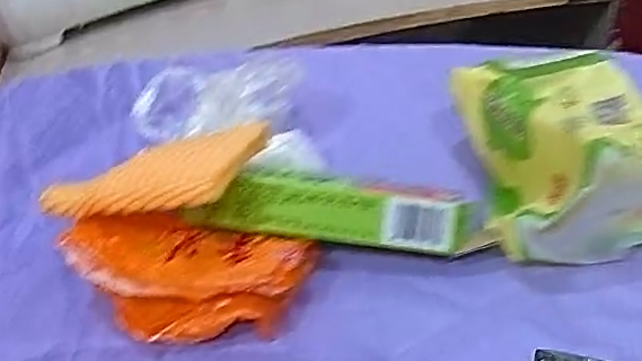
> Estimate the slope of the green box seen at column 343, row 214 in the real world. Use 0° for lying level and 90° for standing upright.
5°
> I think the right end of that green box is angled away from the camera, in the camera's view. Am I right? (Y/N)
N
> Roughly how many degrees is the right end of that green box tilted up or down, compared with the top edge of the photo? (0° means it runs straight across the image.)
Down by 8°
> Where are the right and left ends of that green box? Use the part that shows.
column 500, row 237 and column 186, row 193
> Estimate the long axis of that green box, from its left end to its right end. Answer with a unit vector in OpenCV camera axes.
x=0.97, y=0.14, z=-0.21
